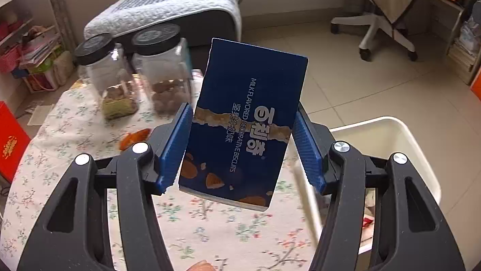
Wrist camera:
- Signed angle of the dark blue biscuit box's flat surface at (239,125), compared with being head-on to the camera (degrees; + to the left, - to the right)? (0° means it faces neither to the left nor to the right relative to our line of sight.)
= 4
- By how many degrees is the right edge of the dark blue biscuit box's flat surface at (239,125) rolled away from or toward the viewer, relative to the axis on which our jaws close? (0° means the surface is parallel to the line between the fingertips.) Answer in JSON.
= {"direction": "toward", "degrees": 4}
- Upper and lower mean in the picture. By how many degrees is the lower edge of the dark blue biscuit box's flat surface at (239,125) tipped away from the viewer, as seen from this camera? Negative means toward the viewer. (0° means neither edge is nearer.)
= 9
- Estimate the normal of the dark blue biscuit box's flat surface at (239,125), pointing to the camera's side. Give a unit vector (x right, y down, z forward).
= [-0.06, 0.20, -0.98]
